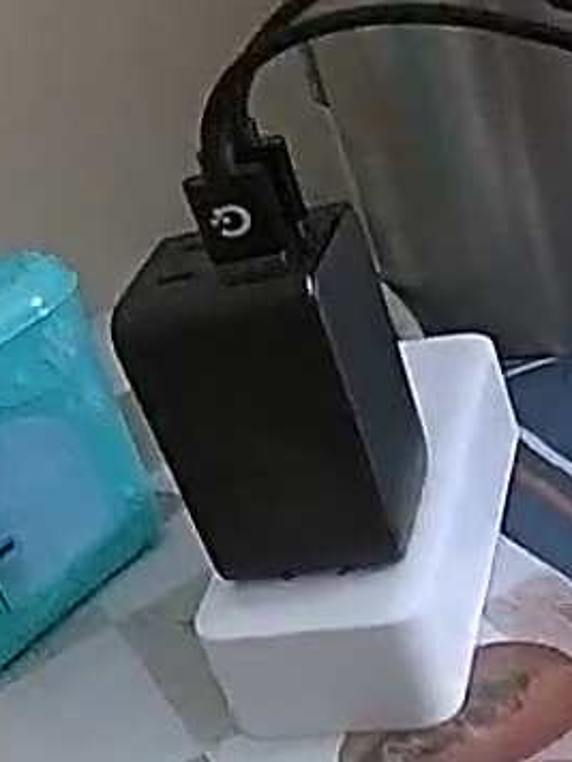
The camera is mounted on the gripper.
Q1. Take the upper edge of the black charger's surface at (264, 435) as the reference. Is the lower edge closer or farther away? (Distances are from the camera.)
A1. Farther away.

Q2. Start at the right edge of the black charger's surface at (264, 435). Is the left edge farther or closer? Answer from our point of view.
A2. Farther.

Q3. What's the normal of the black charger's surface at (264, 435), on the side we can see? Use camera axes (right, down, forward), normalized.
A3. x=-0.14, y=0.52, z=-0.84

